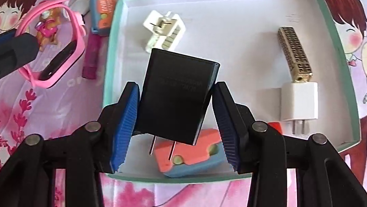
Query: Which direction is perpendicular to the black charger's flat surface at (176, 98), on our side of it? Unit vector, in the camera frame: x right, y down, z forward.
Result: [-0.10, 0.08, -0.99]
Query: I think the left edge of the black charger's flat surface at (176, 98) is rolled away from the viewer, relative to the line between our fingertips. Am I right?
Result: yes
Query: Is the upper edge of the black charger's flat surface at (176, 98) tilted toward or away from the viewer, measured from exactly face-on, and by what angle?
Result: toward by 3°
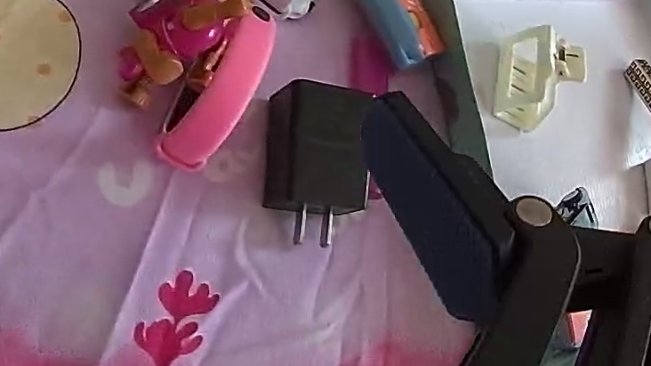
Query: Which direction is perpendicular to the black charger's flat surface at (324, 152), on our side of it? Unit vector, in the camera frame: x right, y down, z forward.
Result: [0.48, -0.09, -0.87]
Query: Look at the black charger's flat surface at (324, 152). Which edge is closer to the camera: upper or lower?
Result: lower
